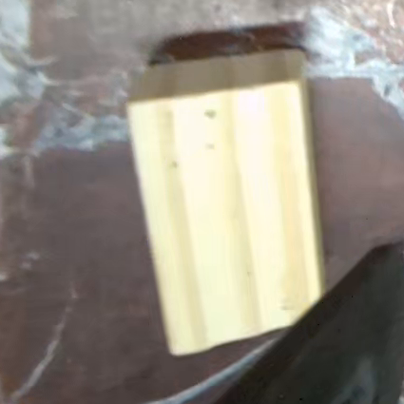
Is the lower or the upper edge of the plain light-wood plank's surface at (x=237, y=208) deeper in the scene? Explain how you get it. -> Normal (right, down, forward): [-0.06, 0.59, -0.80]
Result: Lower
